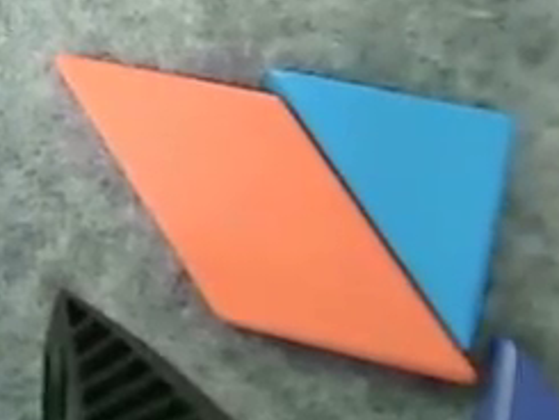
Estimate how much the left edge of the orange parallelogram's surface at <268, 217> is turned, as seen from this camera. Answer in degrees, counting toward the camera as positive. 5
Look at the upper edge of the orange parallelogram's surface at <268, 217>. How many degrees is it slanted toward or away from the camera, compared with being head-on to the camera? Away by 5°
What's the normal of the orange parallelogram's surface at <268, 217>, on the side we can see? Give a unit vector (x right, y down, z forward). (0.10, -0.09, -0.99)
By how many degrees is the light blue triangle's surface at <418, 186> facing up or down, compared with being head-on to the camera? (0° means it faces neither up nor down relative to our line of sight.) Up by 7°
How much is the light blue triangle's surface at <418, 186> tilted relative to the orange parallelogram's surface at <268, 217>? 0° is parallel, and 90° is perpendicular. 3°
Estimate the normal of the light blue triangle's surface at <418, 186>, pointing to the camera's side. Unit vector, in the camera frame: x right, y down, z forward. (0.05, -0.11, -0.99)
